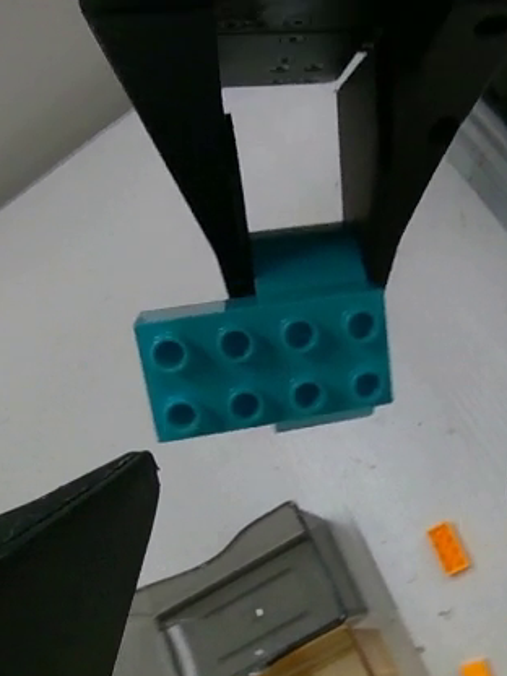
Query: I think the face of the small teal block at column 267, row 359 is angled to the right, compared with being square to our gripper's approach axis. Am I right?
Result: Yes.
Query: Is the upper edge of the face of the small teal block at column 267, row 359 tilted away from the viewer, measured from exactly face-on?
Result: No.
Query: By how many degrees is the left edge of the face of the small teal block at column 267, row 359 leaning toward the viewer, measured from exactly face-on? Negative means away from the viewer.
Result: 4
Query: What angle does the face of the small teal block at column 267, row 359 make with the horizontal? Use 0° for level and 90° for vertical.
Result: 44 degrees.
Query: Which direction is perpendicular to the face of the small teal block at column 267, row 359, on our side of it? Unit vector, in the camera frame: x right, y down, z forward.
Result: [0.05, 0.18, -0.98]
